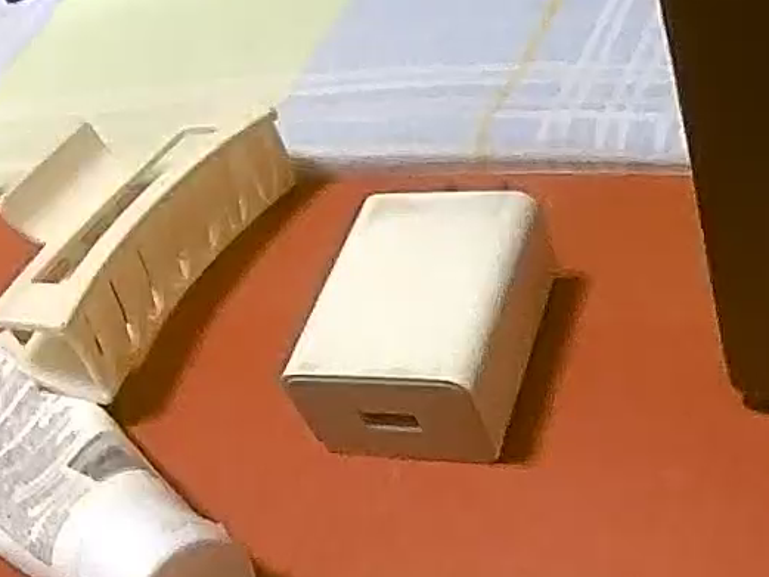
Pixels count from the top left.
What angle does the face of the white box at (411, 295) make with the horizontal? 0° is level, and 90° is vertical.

2 deg

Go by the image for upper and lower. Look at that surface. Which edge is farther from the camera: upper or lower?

upper

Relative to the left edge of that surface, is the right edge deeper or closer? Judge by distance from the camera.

closer

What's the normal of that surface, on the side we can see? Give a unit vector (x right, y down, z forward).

(-0.34, -0.68, -0.65)

